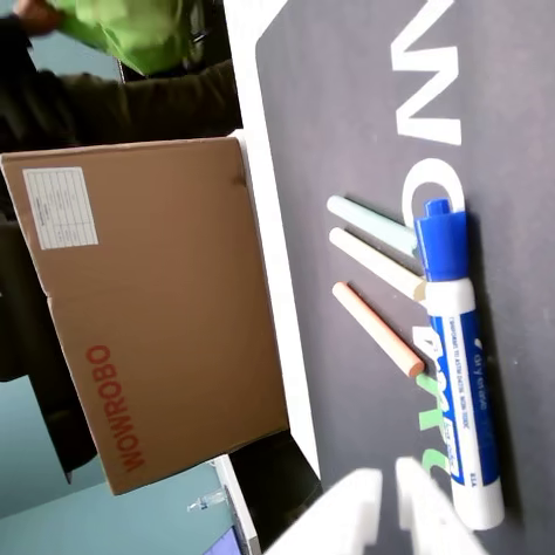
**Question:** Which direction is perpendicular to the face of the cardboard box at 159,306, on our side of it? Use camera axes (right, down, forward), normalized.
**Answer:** (0.29, 0.20, -0.94)

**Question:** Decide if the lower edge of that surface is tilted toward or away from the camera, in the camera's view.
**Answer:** away

